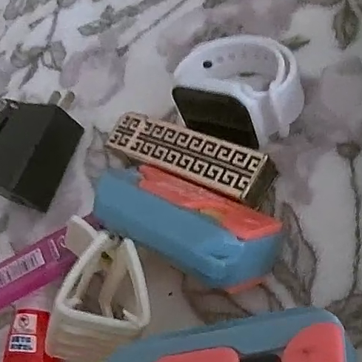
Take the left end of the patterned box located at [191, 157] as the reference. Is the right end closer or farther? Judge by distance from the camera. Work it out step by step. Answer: Ends: right [270, 189]; left [111, 127]
Axis, left to right (right, down, forward): x=0.71, y=0.32, z=-0.62
Result: closer
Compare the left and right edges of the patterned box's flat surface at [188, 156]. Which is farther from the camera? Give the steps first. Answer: Normal (right, down, forward): x=-0.48, y=-0.43, z=-0.77
Result: left
